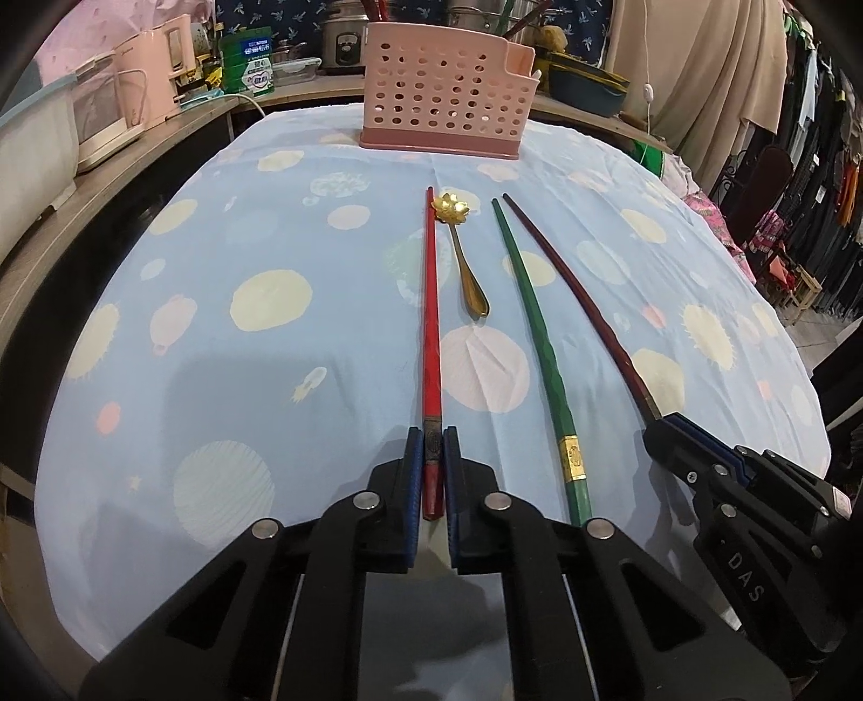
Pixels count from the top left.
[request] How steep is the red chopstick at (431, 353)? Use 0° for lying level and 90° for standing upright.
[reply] 2°
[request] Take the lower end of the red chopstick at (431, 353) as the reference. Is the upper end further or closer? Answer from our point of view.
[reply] Further
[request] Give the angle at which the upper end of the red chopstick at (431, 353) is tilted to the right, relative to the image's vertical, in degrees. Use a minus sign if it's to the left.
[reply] -1
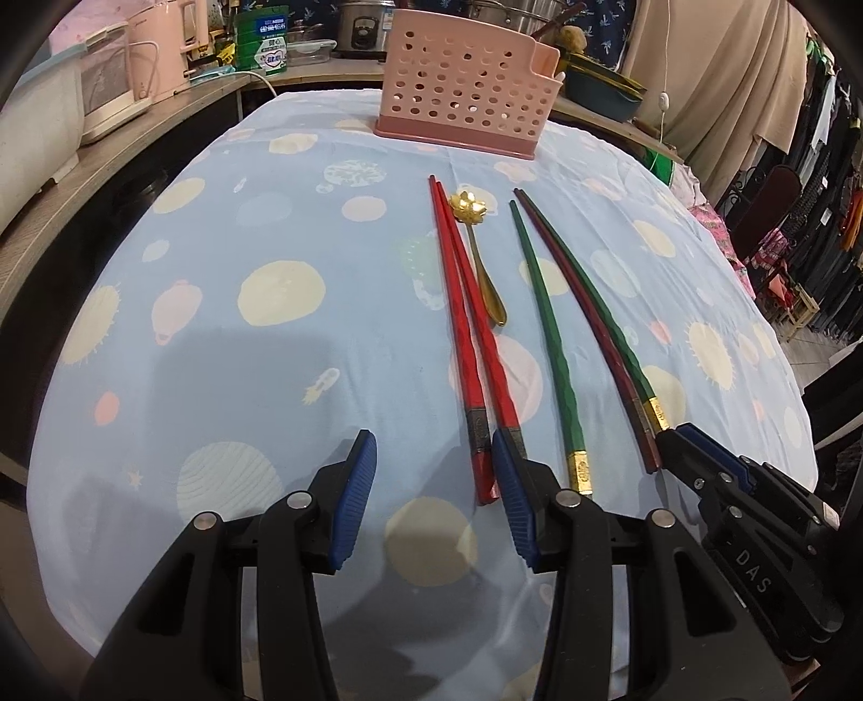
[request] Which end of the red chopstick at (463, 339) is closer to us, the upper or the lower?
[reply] Lower
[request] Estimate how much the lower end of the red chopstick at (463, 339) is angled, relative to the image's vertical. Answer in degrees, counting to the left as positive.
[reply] -10
